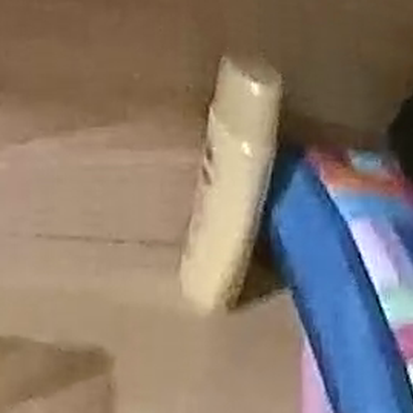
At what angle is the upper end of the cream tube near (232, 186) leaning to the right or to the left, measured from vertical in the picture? 10 deg to the right
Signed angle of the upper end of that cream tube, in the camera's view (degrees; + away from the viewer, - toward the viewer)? -28
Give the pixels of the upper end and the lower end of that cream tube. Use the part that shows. (251, 55) and (205, 316)
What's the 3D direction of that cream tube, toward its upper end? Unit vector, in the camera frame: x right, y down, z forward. x=0.17, y=-0.86, z=-0.49
